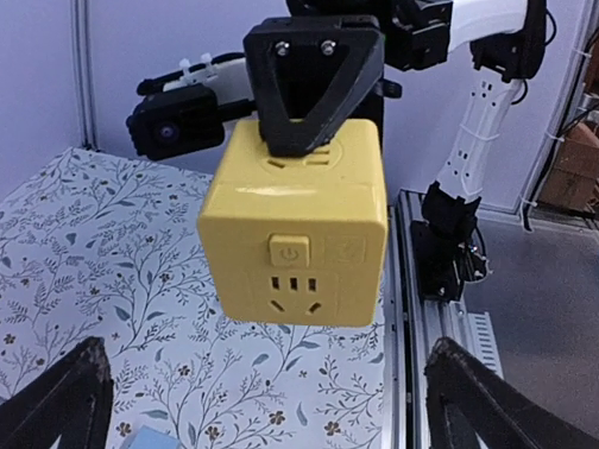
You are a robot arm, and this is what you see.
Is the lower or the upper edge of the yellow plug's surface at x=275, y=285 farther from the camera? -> Lower.
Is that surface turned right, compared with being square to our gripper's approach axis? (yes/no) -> No.
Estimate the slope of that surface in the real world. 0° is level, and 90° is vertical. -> 85 deg.
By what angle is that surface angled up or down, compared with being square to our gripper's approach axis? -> Down by 8 deg.
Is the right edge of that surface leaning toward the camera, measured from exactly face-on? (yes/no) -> Yes.
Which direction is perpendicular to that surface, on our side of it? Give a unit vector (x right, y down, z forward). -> [-0.10, 0.67, -0.74]
